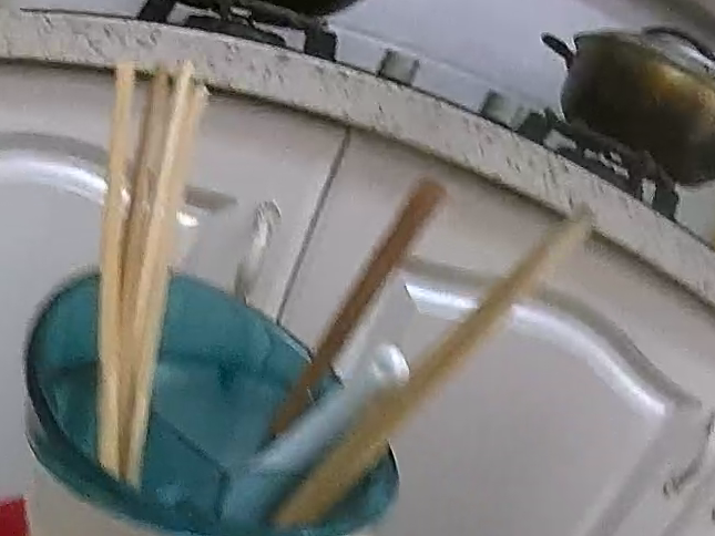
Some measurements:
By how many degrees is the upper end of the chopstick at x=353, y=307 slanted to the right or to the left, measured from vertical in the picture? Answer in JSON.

{"direction": "right", "degrees": 33}

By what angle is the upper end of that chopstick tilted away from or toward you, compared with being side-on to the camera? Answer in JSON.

{"direction": "away", "degrees": 2}

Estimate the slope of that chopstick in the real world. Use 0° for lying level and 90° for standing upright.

71 degrees

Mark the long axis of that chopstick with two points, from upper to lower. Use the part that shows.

x=437, y=182 and x=273, y=438

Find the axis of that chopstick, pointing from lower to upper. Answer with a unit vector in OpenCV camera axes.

[0.52, -0.85, 0.09]

